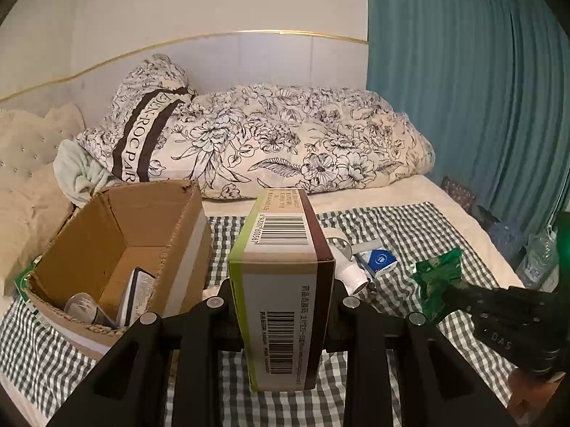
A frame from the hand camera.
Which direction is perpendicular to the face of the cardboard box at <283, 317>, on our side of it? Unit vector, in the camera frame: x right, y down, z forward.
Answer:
(0.00, 0.30, -0.95)
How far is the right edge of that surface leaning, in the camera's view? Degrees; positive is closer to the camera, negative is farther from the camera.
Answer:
0
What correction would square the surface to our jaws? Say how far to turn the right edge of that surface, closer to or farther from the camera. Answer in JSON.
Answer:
{"turn": "farther", "degrees": 1}
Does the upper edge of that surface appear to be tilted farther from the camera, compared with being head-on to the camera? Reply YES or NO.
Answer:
NO
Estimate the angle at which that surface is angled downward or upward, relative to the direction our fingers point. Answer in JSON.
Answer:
{"direction": "none", "degrees": 0}
